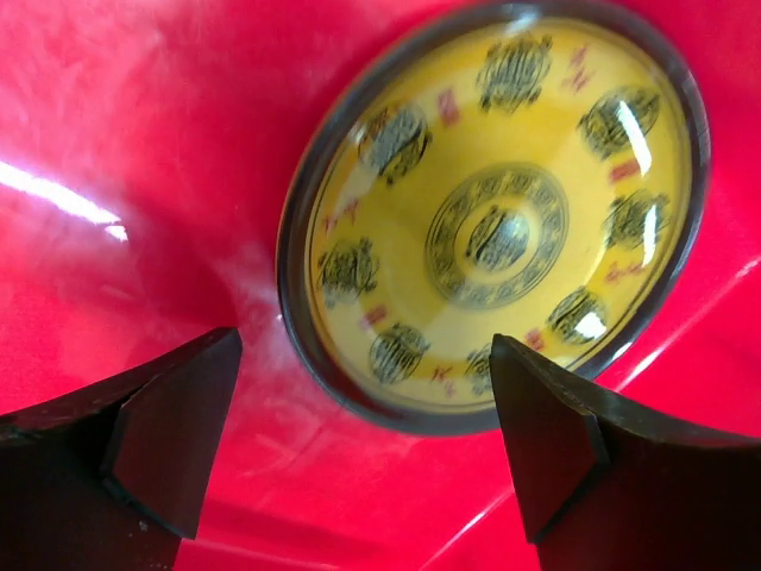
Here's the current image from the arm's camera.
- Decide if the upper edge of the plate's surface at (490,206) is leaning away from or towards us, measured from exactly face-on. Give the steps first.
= Normal (right, down, forward): x=0.27, y=0.46, z=-0.84
Result: towards
